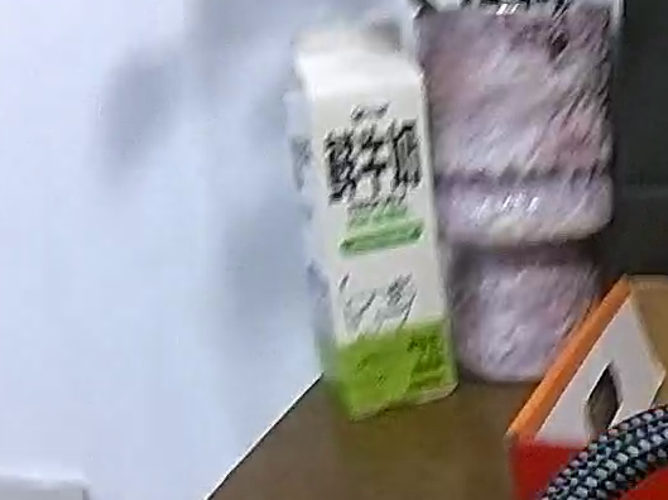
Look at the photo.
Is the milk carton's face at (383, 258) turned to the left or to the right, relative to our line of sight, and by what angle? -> right by 16 degrees
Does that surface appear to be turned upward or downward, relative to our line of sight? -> down
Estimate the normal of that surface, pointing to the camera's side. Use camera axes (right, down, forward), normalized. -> [0.23, 0.17, -0.96]
